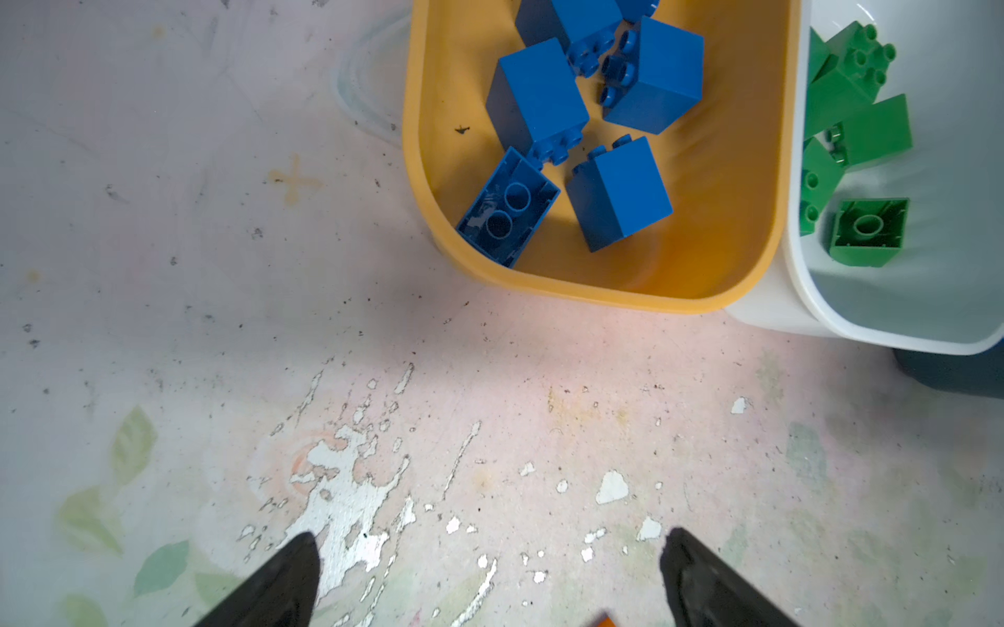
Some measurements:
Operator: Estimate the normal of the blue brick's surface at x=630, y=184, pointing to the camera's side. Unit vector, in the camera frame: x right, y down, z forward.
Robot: (0.24, -0.06, -0.97)
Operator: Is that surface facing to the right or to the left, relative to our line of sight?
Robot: Right
